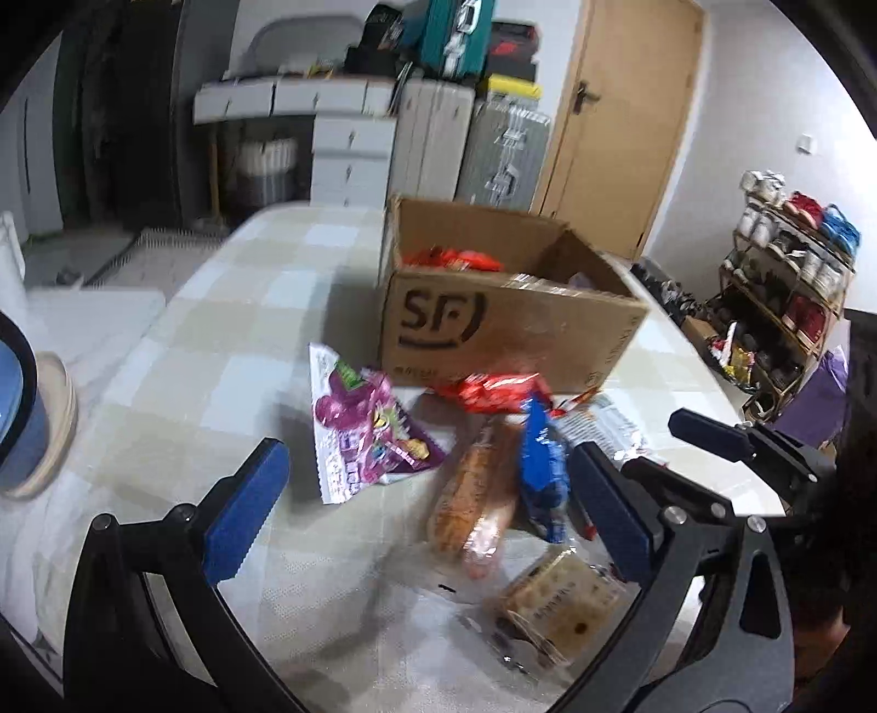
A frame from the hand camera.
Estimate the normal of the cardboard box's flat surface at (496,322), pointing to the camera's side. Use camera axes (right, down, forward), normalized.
x=0.11, y=0.65, z=-0.75
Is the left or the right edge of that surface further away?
the right edge
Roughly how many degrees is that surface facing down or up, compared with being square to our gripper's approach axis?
24 degrees down
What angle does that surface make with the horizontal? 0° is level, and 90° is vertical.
88 degrees
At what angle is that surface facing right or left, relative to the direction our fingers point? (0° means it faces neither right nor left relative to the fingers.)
5 degrees right
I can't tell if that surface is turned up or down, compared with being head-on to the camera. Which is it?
down
